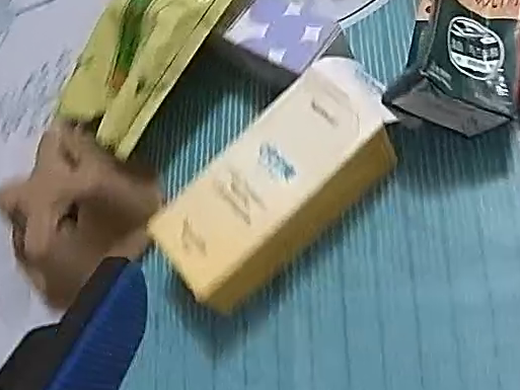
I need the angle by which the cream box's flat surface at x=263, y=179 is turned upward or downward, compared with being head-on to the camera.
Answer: 26° upward
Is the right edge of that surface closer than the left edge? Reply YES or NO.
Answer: YES
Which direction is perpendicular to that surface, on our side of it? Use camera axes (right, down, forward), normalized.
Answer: [-0.36, -0.39, -0.85]
